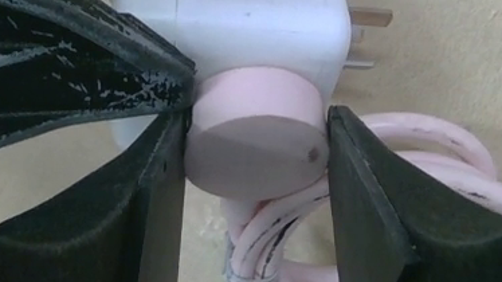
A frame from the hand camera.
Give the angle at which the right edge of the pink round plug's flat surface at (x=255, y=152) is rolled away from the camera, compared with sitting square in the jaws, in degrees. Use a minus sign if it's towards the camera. 3
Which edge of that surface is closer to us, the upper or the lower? the upper edge
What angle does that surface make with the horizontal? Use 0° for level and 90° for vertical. 46°
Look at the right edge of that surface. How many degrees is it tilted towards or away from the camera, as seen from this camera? 4° away from the camera
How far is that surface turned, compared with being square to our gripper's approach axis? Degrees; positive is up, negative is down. 13
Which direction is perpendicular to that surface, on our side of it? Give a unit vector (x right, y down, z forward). [0.04, 0.72, -0.70]
